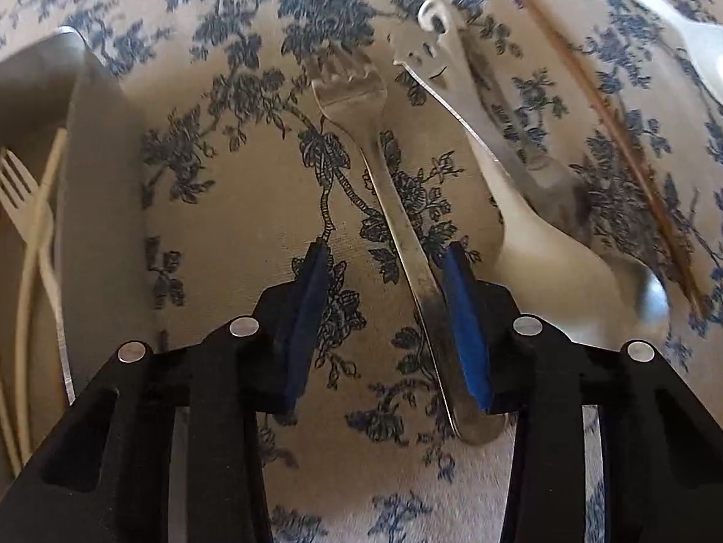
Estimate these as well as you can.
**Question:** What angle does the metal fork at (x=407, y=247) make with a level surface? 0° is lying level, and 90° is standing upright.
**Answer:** 0 deg

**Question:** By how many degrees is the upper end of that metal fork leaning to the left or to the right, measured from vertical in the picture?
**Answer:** 19 deg left

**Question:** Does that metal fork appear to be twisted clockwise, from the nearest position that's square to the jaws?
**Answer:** no

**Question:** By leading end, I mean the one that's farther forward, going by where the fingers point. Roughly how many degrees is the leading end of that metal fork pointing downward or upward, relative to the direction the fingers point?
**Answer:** 48 deg up

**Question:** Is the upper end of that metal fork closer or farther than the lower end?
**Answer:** farther

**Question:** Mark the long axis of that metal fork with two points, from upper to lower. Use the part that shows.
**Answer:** (x=337, y=46) and (x=478, y=445)

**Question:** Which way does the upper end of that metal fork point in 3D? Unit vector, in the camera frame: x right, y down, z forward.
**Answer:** x=-0.29, y=-0.94, z=0.17

